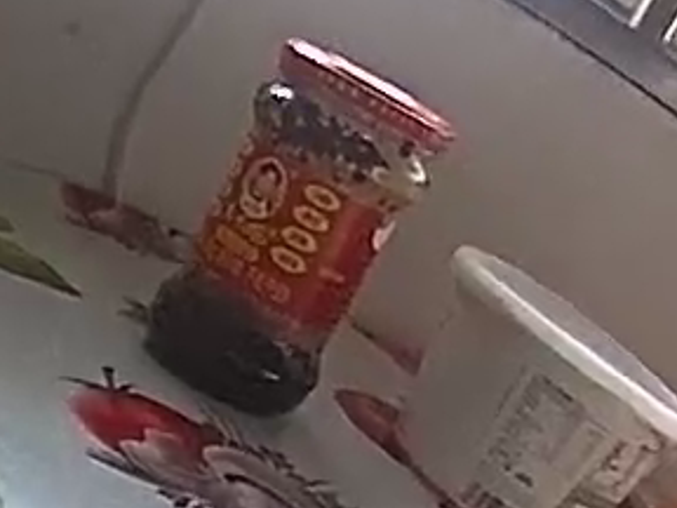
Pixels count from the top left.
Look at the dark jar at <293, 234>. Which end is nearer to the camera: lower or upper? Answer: Upper.
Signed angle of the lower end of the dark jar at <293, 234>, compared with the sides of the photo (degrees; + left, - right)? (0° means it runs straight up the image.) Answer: 28
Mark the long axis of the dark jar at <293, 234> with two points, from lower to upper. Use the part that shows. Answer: <208, 394> and <375, 76>
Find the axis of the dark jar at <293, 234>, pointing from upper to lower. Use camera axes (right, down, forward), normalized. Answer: x=-0.49, y=0.85, z=0.18
